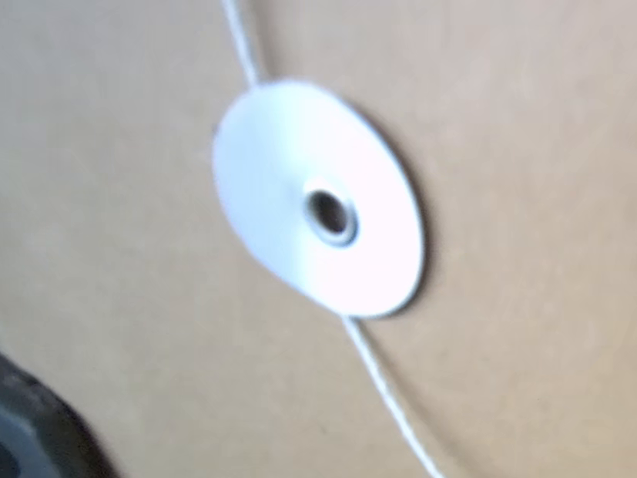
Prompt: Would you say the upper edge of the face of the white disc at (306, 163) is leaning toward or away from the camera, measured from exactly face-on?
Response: Toward.

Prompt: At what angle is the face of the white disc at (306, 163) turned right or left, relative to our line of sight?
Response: Left by 42°.

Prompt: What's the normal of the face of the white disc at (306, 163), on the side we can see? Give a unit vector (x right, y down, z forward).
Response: (-0.65, 0.27, -0.71)

